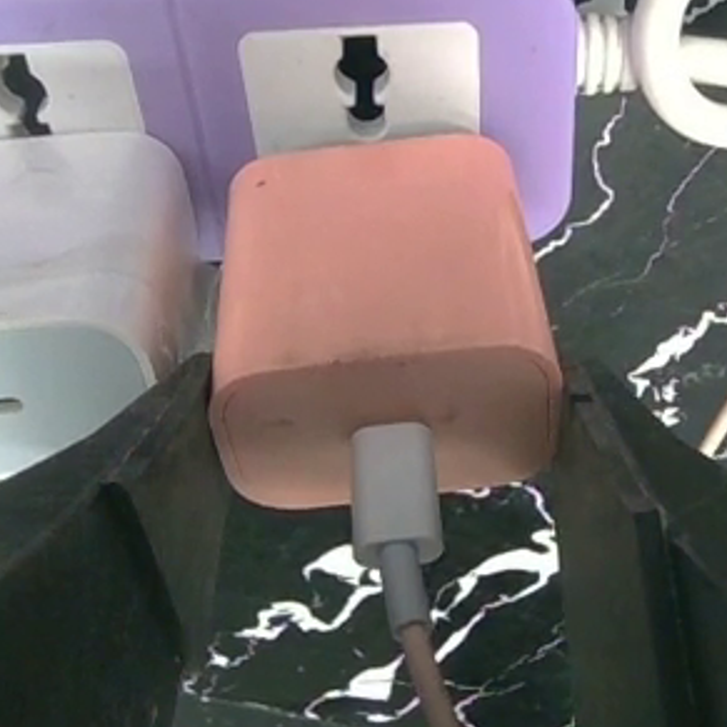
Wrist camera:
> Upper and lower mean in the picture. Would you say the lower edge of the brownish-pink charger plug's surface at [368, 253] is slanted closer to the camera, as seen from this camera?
yes
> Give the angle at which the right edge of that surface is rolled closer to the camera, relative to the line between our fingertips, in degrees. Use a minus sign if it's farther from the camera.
3
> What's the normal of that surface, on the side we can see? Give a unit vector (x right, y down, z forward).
[-0.10, -0.63, -0.77]
